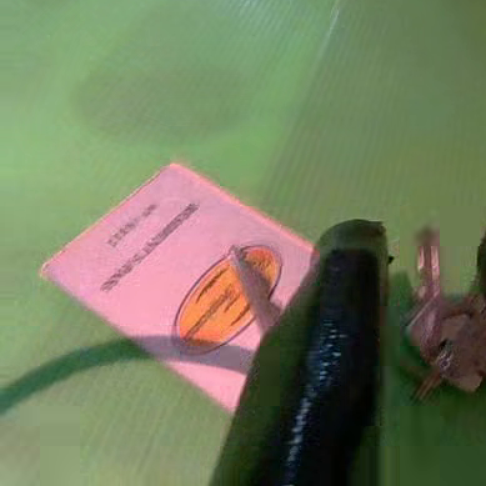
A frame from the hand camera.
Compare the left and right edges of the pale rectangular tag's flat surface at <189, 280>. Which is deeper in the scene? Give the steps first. Normal (right, down, forward): (-0.12, -0.48, -0.87)
Result: the left edge
